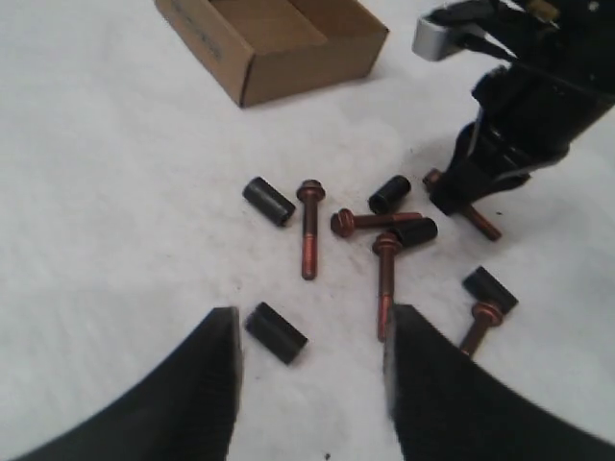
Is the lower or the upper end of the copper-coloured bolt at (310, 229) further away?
the upper end
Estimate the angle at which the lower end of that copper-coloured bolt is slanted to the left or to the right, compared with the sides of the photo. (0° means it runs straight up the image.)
to the left by 1°
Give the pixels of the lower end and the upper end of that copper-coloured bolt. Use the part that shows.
(309, 280) and (310, 180)
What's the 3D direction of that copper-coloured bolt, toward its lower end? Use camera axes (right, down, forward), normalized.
x=-0.02, y=0.81, z=-0.58
